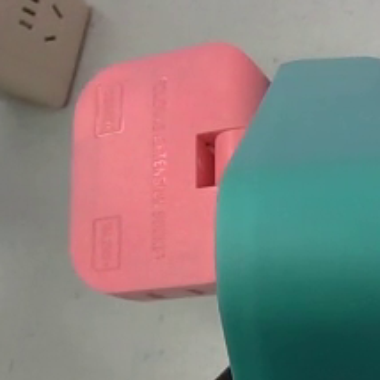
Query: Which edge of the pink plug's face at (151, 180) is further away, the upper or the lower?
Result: The upper edge
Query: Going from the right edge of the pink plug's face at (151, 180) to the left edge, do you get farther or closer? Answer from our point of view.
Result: Farther
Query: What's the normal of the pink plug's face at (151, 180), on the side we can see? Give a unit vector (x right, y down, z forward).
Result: [-0.48, -0.27, -0.84]
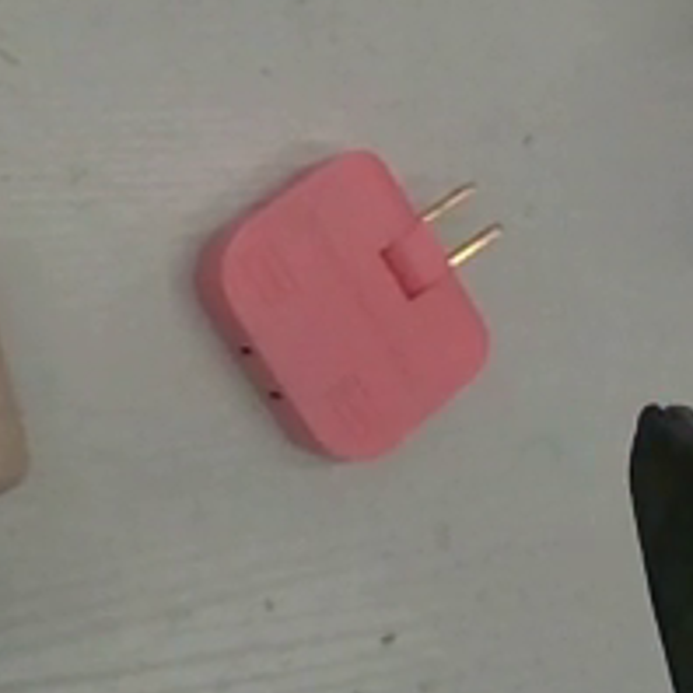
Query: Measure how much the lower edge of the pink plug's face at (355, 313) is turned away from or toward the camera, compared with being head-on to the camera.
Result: 3 deg toward the camera
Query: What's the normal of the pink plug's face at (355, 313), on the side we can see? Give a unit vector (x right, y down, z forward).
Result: [0.45, -0.02, -0.89]
